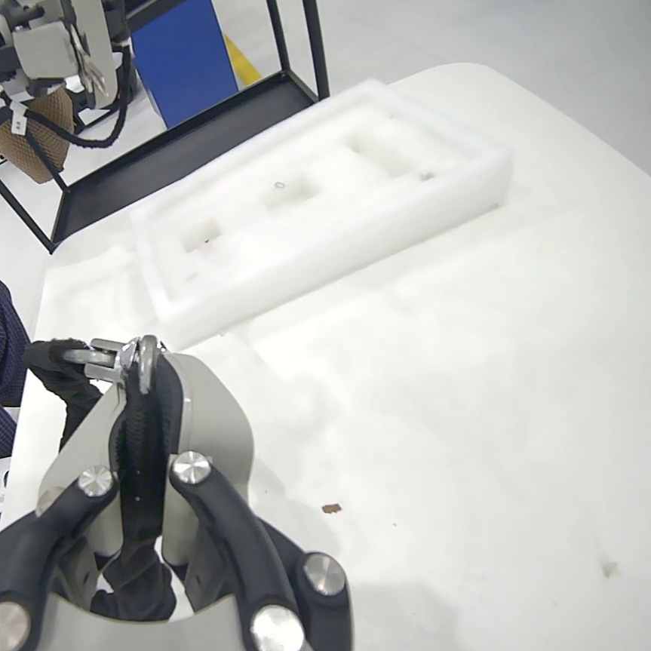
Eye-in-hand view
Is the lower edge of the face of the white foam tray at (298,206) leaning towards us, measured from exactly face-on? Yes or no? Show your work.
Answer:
Normal (right, down, forward): (-0.11, -0.56, -0.82)
Result: Yes
